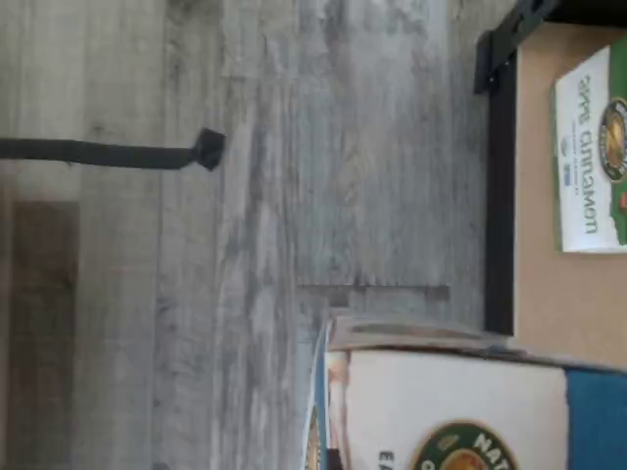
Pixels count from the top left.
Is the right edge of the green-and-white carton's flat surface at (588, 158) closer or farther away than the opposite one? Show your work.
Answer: Normal (right, down, forward): x=-1.00, y=0.02, z=-0.06
Result: Closer.
